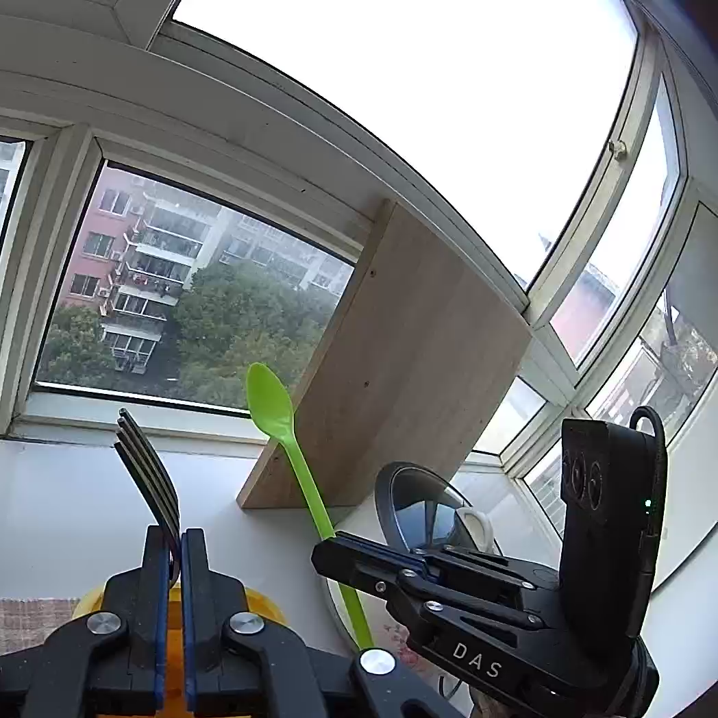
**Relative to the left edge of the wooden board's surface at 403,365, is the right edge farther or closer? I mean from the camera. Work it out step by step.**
Normal (right, down, forward): (0.63, 0.46, -0.62)
Result: farther

